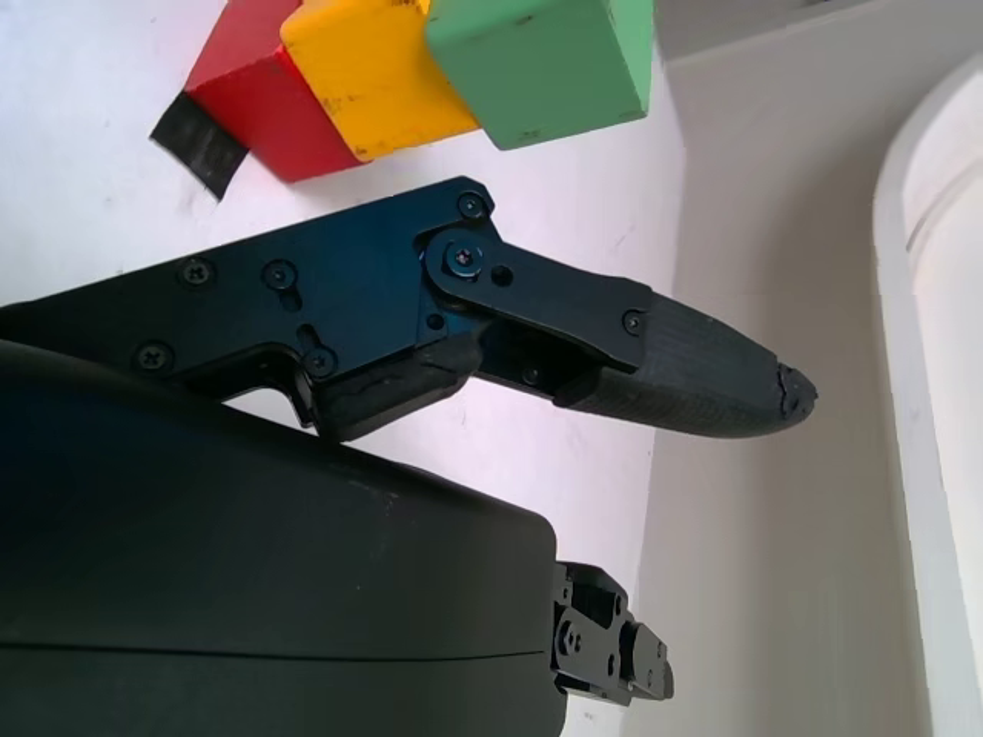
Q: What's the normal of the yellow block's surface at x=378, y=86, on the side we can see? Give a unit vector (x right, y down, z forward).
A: x=-0.22, y=0.83, z=-0.51
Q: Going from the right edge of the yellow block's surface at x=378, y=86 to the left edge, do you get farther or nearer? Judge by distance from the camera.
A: farther
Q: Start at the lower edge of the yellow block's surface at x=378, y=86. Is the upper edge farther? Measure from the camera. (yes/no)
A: no
